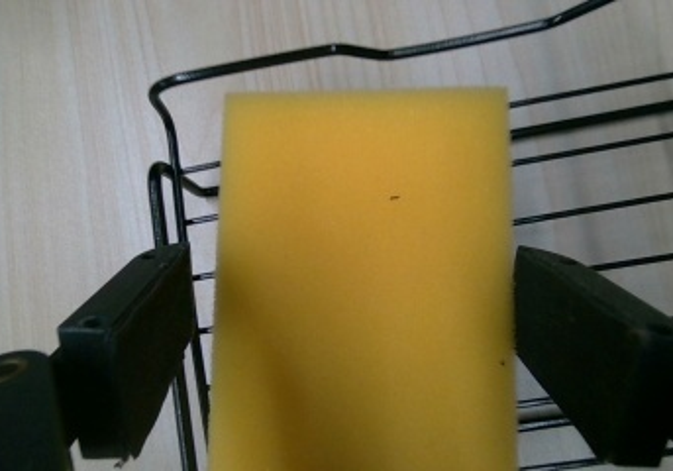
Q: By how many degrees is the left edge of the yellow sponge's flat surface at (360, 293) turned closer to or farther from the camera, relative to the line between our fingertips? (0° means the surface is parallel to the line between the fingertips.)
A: farther from the camera by 5 deg
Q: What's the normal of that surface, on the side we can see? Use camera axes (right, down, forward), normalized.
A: (-0.01, -0.11, -0.99)
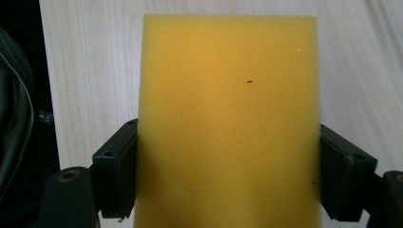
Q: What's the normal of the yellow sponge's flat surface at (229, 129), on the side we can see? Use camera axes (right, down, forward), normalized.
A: (-0.03, -0.01, -1.00)
